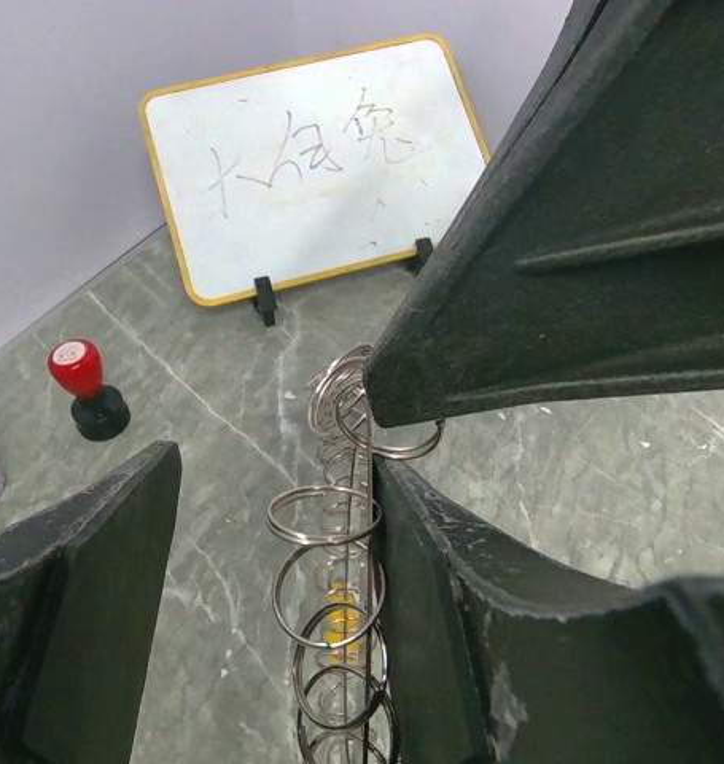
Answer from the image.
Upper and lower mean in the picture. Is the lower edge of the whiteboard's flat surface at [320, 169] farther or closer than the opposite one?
closer

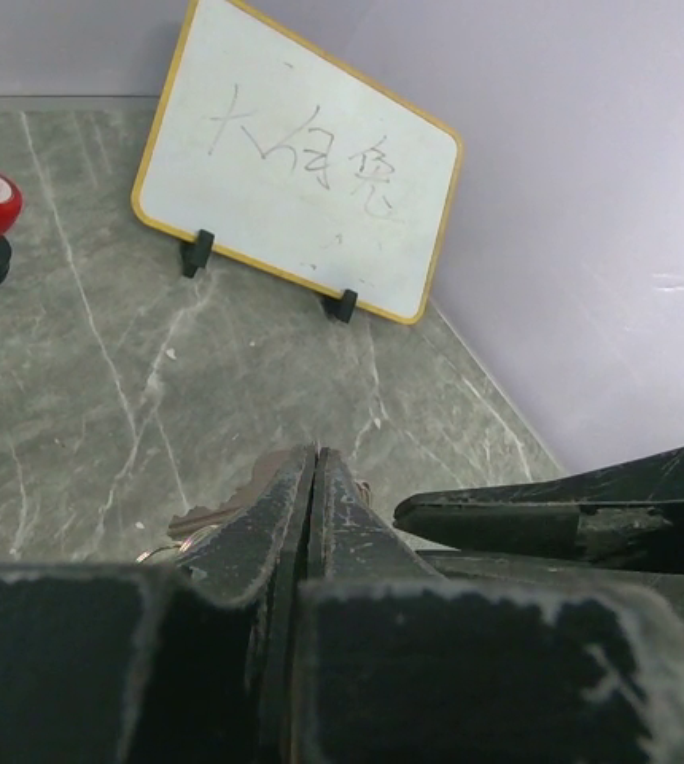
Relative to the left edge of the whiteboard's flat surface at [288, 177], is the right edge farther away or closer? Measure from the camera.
farther away

